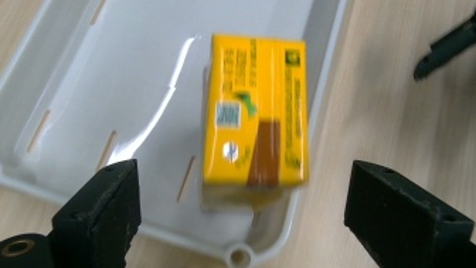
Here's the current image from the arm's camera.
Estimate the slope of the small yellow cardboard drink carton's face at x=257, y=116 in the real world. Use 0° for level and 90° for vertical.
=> 2°
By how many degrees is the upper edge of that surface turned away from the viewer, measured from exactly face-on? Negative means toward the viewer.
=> 21
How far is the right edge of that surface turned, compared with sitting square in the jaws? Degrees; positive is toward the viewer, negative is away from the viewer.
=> -2
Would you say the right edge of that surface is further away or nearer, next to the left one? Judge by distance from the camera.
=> further away
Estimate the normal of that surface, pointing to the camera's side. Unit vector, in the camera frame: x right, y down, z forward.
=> (0.10, -0.31, -0.95)
